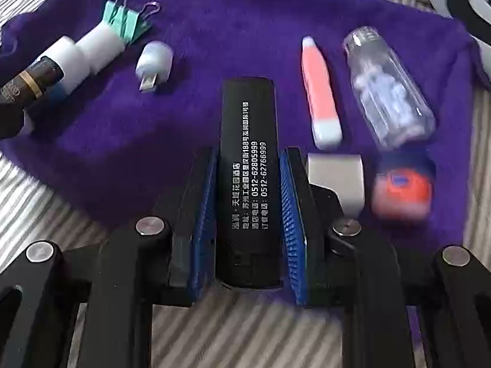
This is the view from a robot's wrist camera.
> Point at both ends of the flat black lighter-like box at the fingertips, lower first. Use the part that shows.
(251, 289) and (247, 77)
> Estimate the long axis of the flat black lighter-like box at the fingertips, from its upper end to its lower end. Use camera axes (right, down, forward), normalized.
(0.01, 0.95, -0.33)
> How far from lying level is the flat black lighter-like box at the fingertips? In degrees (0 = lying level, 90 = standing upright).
6 deg
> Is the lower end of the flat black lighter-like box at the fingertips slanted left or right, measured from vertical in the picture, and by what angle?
right by 1 deg
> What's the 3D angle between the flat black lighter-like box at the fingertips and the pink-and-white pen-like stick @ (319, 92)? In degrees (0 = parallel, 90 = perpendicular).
6 deg
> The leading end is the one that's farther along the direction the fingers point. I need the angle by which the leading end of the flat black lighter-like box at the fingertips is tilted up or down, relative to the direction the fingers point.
up by 37 deg
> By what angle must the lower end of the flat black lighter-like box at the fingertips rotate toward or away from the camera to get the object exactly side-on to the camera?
turn it away from the camera by 21 deg
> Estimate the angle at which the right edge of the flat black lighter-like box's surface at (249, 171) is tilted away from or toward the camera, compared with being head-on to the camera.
toward by 1 deg
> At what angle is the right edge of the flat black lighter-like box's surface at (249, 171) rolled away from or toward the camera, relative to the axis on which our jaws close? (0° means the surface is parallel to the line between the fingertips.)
toward by 1 deg
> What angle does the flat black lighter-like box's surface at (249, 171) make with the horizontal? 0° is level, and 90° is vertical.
5 deg
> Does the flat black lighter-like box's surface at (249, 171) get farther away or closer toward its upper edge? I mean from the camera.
farther away
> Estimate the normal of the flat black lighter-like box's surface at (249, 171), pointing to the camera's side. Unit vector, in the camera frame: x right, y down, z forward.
(-0.02, -0.33, -0.94)
